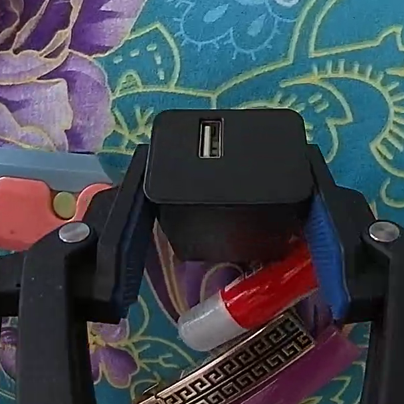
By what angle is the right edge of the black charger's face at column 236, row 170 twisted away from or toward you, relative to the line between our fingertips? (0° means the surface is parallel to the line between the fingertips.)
away by 2°
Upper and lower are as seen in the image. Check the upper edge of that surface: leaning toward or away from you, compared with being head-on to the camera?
away
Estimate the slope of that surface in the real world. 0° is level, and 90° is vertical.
39°
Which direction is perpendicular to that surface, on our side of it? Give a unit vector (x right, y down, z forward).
(0.00, -0.50, -0.86)
